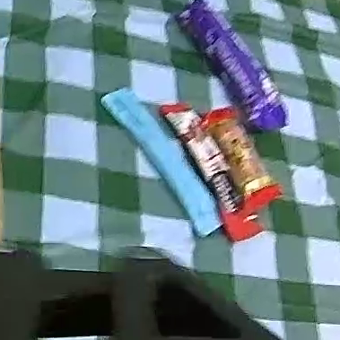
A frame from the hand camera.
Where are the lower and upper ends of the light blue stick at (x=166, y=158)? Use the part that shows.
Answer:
(x=216, y=231) and (x=113, y=87)
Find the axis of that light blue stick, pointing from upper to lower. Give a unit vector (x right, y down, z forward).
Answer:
x=0.58, y=0.75, z=-0.31
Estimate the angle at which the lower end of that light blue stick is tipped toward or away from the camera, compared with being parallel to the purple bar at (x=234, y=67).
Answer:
away by 3 degrees
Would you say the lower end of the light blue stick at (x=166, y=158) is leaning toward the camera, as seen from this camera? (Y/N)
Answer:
Y
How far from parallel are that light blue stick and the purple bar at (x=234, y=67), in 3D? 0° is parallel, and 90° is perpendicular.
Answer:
7 degrees
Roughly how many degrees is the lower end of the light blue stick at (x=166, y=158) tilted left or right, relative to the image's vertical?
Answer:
right by 35 degrees
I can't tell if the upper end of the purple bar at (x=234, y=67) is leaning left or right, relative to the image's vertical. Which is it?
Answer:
left
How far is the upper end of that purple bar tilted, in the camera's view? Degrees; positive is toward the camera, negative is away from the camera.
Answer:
-25
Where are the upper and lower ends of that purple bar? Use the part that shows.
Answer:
(x=188, y=3) and (x=278, y=132)
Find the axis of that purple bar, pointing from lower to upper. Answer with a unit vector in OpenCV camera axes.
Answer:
x=-0.48, y=-0.80, z=0.36
